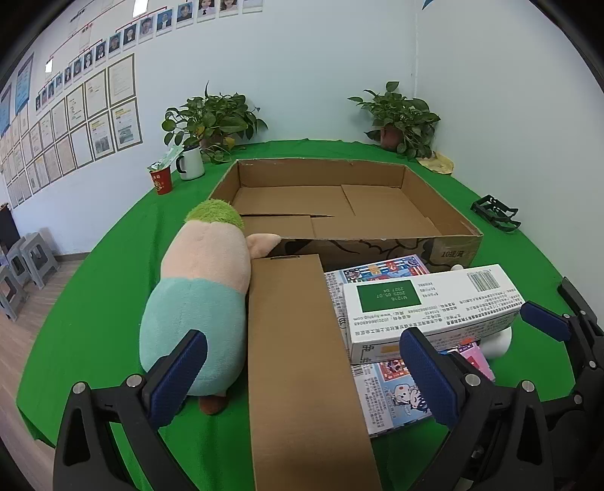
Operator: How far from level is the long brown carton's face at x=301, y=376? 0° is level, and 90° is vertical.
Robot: 1°
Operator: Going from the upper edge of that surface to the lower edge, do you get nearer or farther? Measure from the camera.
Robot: Nearer
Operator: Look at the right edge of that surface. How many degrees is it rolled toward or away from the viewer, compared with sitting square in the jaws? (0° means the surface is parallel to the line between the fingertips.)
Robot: 2° toward the viewer
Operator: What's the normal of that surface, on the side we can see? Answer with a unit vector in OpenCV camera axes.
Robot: [-0.01, -0.81, -0.58]
